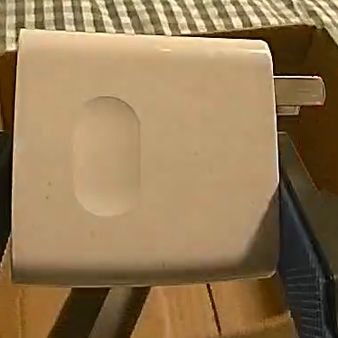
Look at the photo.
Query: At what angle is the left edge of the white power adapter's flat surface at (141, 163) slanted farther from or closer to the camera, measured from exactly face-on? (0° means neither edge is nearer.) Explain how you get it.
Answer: Normal (right, down, forward): (0.18, -0.07, -0.98)
Result: 8° closer.
